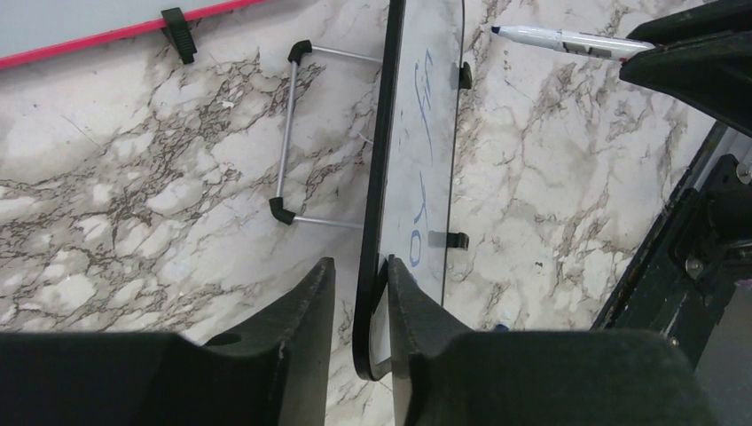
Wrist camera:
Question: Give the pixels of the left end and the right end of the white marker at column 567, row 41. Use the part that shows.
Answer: column 492, row 29 and column 651, row 55

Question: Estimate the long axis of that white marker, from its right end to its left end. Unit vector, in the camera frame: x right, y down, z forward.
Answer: x=-0.98, y=-0.19, z=0.08

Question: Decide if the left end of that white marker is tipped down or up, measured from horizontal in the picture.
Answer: up

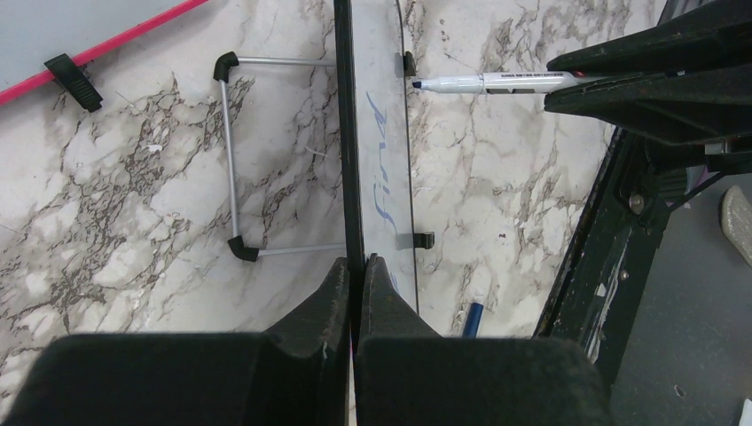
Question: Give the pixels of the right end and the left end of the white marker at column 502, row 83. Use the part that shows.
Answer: column 602, row 81 and column 412, row 85

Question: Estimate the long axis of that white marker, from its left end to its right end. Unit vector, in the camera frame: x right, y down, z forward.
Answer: x=1.00, y=-0.03, z=0.00

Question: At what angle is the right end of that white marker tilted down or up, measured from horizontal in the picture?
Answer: up by 1°

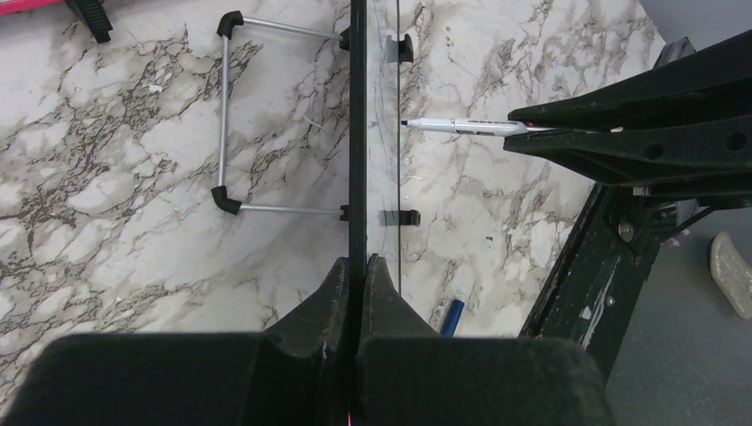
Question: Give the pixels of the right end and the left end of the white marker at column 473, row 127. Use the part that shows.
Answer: column 550, row 131 and column 401, row 123

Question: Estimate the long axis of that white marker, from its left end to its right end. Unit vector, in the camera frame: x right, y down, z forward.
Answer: x=0.99, y=0.07, z=-0.08

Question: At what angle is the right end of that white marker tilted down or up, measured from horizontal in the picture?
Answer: down by 3°

